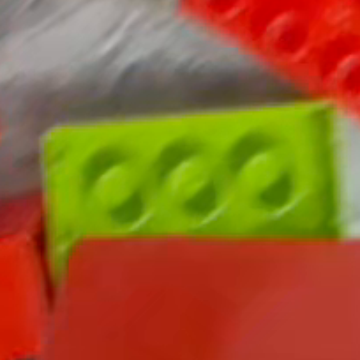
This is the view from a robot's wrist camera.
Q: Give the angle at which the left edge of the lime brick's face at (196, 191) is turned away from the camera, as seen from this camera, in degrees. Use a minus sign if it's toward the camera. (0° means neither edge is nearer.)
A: 5
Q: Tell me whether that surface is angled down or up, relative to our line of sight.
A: Down.
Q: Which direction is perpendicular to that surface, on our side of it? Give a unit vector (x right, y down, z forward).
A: (-0.10, 0.22, -0.97)
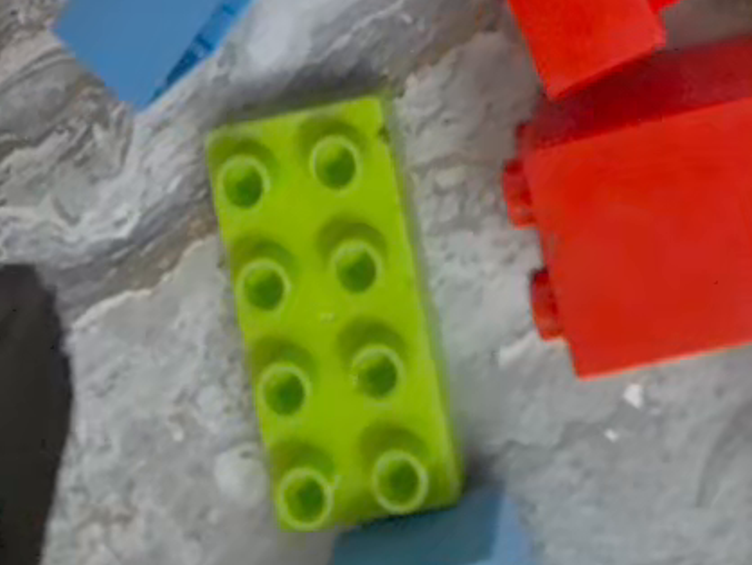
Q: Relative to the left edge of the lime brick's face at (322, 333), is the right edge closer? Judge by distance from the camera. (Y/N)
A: Y
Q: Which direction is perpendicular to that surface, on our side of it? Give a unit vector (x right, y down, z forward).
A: (-0.24, 0.42, -0.88)
